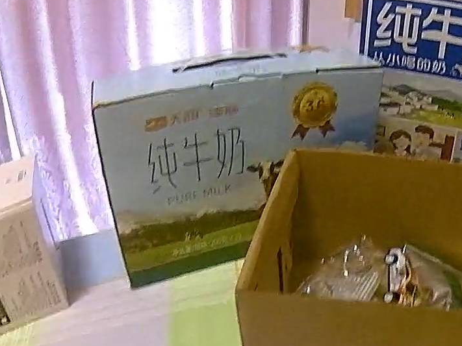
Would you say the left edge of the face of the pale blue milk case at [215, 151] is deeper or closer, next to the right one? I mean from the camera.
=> Closer.
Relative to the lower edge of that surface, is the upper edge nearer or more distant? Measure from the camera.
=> Nearer.
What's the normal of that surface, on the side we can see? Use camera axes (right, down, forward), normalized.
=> [0.26, 0.40, -0.88]
